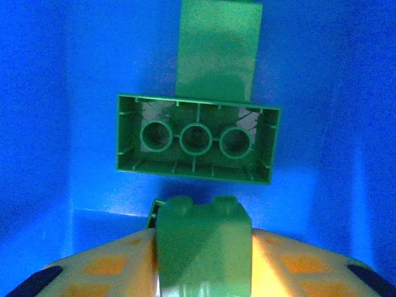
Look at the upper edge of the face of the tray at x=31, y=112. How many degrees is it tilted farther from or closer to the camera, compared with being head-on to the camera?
closer by 4°

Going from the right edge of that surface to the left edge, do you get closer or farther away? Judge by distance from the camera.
closer

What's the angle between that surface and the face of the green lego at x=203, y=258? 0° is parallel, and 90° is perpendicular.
80°

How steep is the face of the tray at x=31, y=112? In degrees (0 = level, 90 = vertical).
82°

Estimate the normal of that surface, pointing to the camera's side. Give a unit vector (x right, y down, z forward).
[0.98, 0.10, -0.14]

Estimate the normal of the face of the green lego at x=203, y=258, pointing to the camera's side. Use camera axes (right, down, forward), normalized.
[0.02, 0.12, -0.99]

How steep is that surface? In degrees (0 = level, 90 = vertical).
6°

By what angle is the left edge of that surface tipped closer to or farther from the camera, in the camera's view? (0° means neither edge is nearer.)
closer by 3°

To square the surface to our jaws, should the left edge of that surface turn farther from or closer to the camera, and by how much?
turn it farther from the camera by 2°

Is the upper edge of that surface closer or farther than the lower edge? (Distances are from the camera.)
closer

